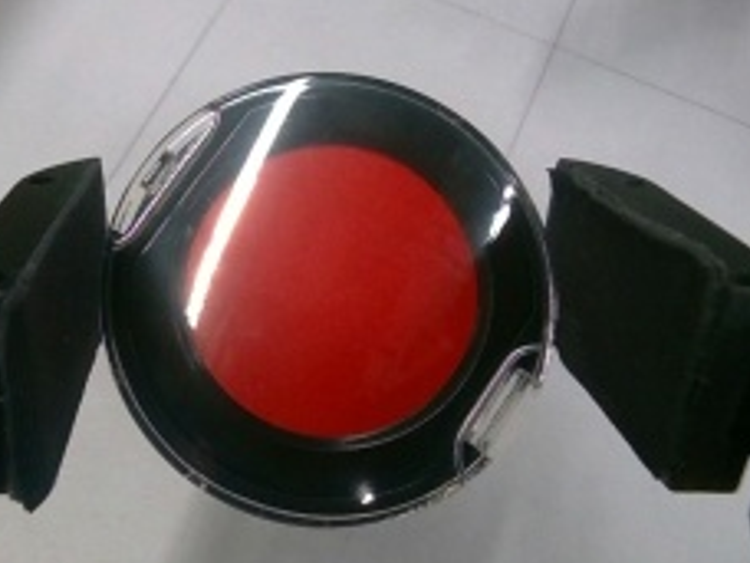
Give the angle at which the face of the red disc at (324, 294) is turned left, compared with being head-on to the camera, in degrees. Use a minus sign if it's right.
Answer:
-5
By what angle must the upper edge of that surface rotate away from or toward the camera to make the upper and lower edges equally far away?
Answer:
Turn it 6 degrees toward the camera.
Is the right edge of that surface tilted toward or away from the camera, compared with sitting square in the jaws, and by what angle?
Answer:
1 degree away from the camera.
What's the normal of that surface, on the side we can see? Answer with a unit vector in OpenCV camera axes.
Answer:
x=0.15, y=-0.13, z=-0.98
